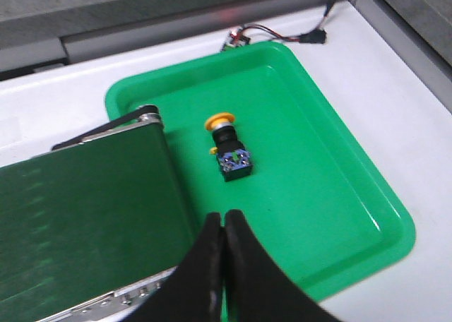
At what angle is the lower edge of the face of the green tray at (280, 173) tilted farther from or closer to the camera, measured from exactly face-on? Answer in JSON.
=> {"direction": "closer", "degrees": 28}
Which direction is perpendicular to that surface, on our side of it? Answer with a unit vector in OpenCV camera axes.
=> [0.03, -0.49, -0.87]
